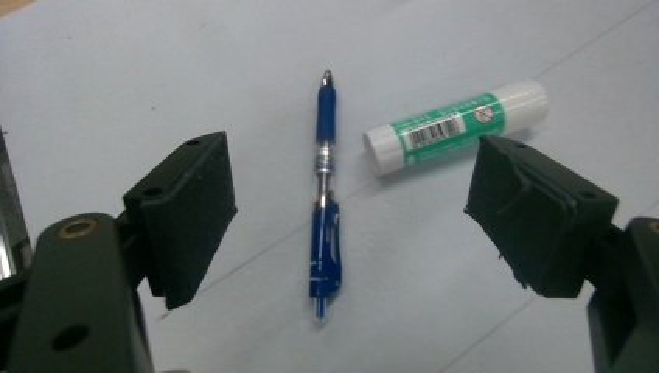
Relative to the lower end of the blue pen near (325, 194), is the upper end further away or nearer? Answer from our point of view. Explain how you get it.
Ends: upper (326, 70); lower (324, 321)
Axis, lower to upper (right, down, forward): [0.00, -0.94, 0.35]
Result: further away
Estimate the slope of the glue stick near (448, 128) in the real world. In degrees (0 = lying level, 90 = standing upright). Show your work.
Ends: left (367, 155); right (545, 95)
Axis, right to left (right, down, forward): [-0.95, 0.32, -0.03]
Up: [-0.09, -0.39, -0.92]
Result: 1 deg
